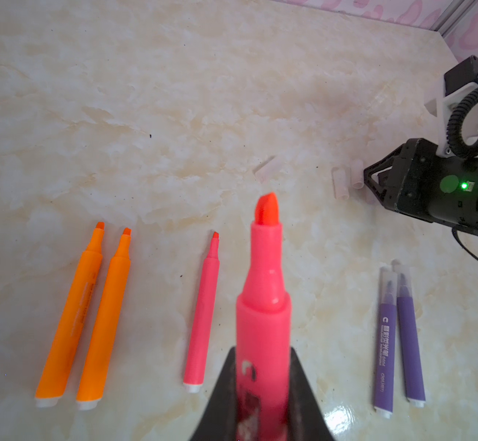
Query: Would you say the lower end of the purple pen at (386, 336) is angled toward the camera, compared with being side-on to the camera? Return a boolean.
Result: True
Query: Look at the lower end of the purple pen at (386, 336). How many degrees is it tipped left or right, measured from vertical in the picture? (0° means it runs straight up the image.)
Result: Left by 2°.
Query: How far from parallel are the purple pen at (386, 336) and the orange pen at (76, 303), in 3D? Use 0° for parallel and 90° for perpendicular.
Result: 15°.
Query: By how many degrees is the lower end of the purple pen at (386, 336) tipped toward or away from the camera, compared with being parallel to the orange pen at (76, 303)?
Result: Toward by 11°.
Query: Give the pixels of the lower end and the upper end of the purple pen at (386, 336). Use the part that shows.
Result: (382, 416) and (388, 267)
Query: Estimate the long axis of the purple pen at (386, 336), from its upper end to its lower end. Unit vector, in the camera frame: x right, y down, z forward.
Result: [-0.33, 0.83, -0.45]
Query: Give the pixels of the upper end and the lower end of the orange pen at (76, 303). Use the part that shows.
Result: (101, 222) and (45, 407)
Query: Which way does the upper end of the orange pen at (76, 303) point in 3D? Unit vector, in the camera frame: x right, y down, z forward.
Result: [0.08, -0.91, 0.40]
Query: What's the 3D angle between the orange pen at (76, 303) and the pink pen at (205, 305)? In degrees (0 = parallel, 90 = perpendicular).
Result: 3°.
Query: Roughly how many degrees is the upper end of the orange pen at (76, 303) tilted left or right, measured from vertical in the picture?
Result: Right by 17°.
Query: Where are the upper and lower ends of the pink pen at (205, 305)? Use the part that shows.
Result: (216, 232) and (191, 392)
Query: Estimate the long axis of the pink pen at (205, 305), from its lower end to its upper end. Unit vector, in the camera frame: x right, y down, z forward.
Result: [0.12, -0.91, 0.39]
